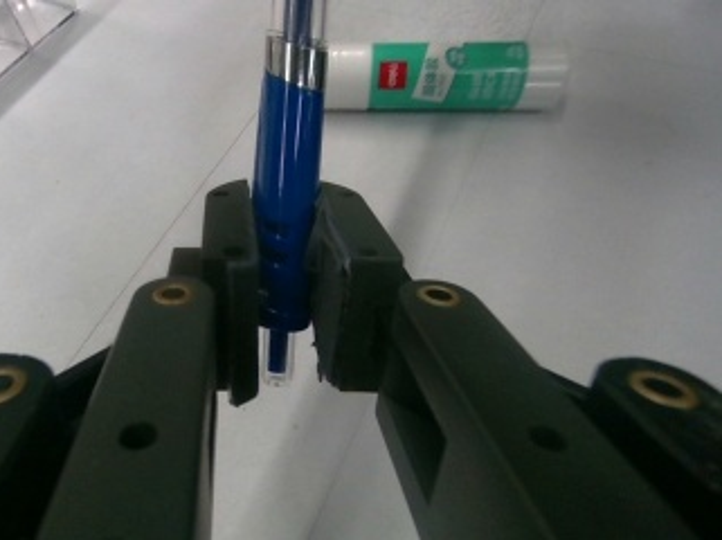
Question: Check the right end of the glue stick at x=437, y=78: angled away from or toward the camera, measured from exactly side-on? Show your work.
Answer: Ends: right x=565, y=78; left x=327, y=78
Axis, left to right (right, down, forward): (1.00, 0.05, 0.08)
Result: away from the camera

